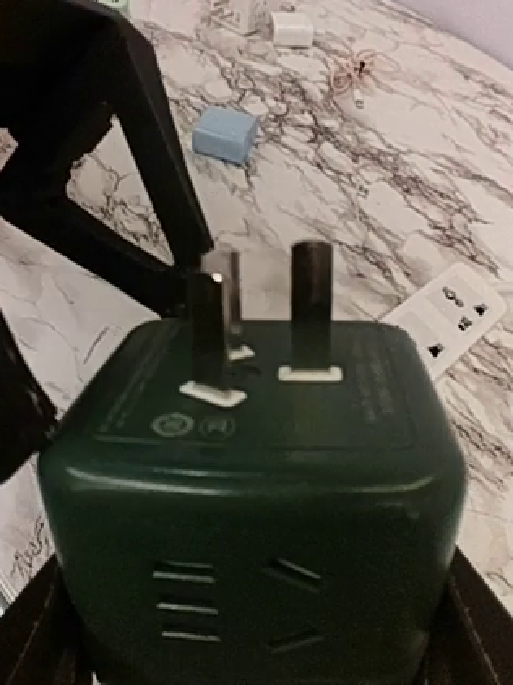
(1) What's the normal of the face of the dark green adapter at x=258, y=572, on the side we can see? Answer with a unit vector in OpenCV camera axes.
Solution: [-0.04, 0.36, -0.93]
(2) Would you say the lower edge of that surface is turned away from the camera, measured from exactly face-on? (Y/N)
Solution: Y
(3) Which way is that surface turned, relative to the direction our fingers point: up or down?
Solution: Up.
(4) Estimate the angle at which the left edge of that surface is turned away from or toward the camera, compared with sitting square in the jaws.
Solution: 5 deg away from the camera.
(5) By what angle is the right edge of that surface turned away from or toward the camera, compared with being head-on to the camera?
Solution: 3 deg toward the camera.
